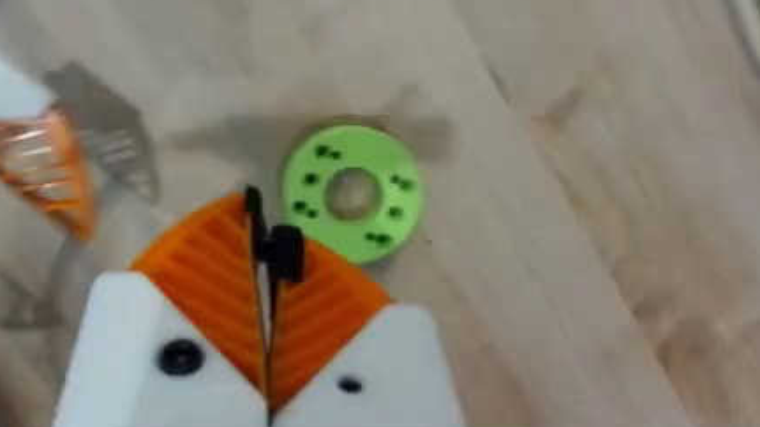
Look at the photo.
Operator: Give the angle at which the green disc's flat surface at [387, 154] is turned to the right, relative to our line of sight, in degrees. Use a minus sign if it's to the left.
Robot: 13
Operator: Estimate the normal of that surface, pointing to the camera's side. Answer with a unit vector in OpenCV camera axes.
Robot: [0.21, 0.15, -0.97]
